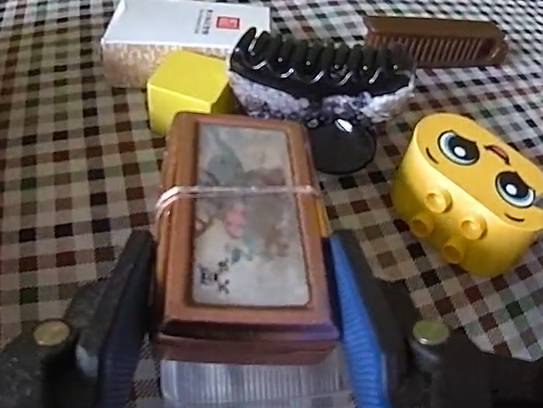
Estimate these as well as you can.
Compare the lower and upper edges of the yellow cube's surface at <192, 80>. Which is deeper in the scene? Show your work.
Normal (right, down, forward): (0.06, -0.53, -0.85)
Result: The upper edge.
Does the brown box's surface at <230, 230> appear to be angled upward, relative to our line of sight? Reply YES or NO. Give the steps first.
Normal (right, down, forward): (0.17, -0.60, -0.78)
Result: YES
